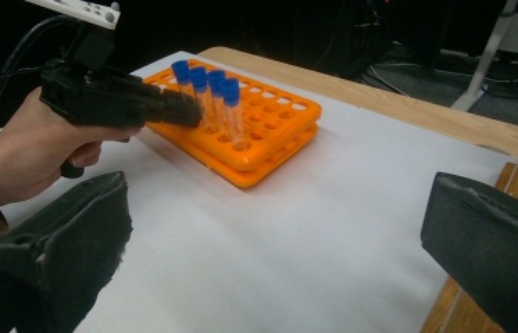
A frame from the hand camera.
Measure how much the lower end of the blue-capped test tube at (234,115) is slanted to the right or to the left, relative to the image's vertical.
9° right
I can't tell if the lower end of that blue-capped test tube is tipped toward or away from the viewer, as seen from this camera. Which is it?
away
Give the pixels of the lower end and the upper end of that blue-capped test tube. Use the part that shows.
(240,150) and (228,78)
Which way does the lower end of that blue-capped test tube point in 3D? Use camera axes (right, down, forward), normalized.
x=0.07, y=0.69, z=0.72
